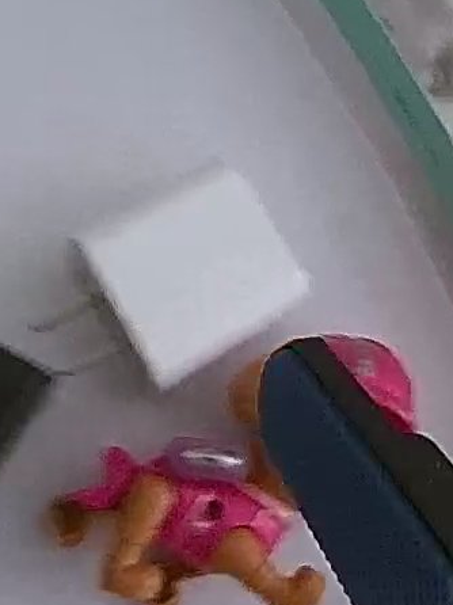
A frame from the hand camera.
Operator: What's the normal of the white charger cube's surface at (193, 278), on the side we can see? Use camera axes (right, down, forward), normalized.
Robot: (0.26, -0.24, -0.94)
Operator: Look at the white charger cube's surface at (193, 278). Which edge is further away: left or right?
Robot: The right edge.
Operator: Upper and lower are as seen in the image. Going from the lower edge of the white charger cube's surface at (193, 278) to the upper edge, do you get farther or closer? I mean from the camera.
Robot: Farther.
